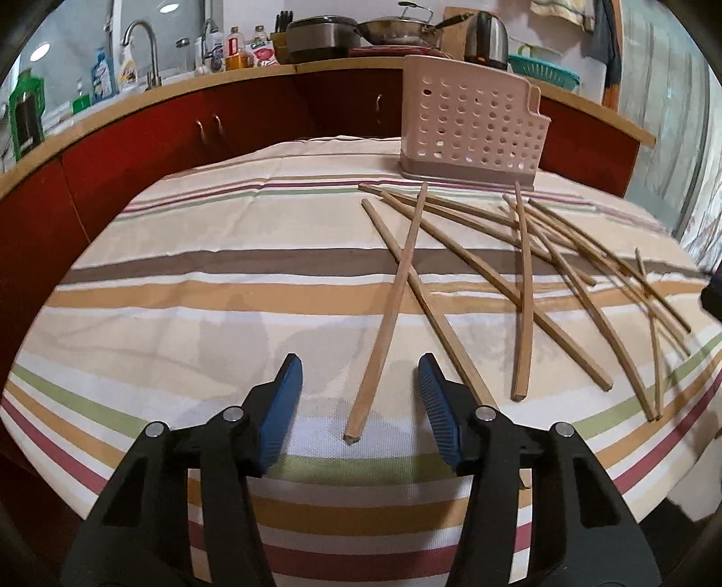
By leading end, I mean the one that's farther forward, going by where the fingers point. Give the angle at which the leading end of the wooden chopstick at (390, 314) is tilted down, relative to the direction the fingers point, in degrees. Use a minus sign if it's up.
-31

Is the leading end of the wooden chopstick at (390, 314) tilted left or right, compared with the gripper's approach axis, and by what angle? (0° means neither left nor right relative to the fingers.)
19° right

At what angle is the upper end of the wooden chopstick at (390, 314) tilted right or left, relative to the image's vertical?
16° right

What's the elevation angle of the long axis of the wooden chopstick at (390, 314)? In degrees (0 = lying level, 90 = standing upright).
1°

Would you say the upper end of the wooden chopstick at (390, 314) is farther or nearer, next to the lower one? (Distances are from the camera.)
farther

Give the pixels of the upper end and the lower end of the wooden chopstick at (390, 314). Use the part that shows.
(426, 182) and (349, 444)

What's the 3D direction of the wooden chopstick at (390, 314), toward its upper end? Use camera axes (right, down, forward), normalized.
[0.29, -0.70, 0.66]

